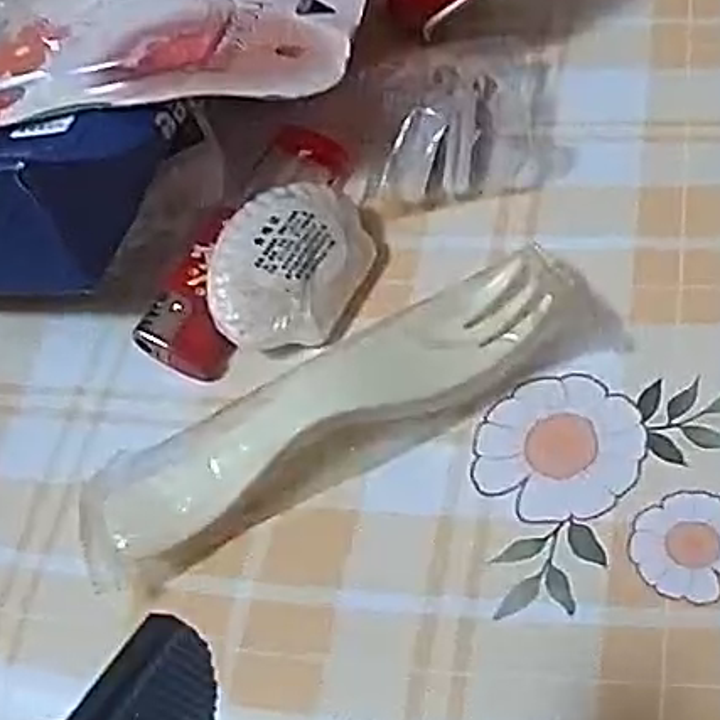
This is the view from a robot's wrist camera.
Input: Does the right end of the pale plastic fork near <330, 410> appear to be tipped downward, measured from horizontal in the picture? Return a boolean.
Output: False
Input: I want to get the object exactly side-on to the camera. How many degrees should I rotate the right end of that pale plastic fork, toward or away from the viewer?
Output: Turn it 2° toward the viewer
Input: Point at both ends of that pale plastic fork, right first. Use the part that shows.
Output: <585, 276> and <79, 547>
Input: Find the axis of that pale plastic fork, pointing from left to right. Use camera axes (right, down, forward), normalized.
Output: x=0.89, y=-0.46, z=0.07
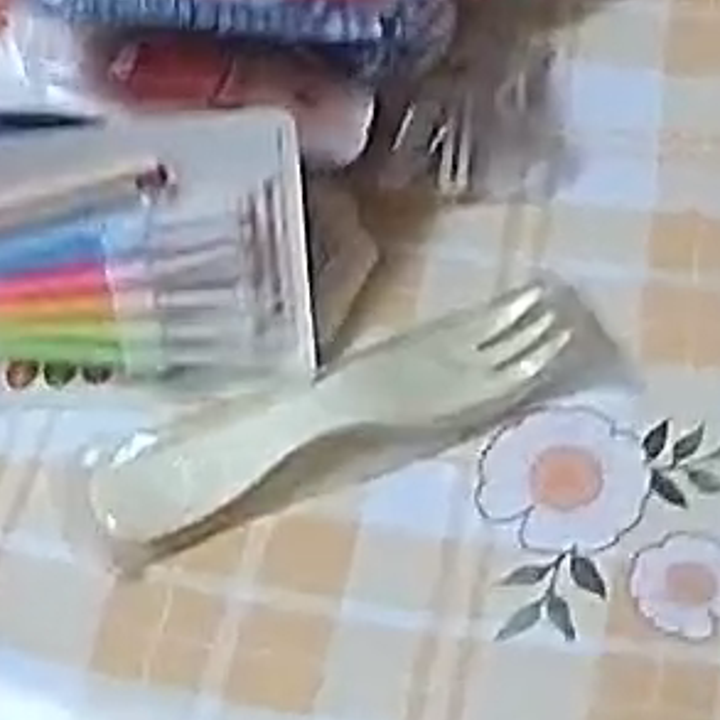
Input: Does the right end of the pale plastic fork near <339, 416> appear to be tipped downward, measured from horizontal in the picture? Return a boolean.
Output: False
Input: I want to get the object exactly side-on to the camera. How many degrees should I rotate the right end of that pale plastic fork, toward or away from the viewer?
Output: Turn it 4° toward the viewer
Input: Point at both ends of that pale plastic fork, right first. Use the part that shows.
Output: <595, 317> and <81, 506>
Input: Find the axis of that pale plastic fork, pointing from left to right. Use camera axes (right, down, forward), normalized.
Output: x=0.93, y=-0.35, z=0.10
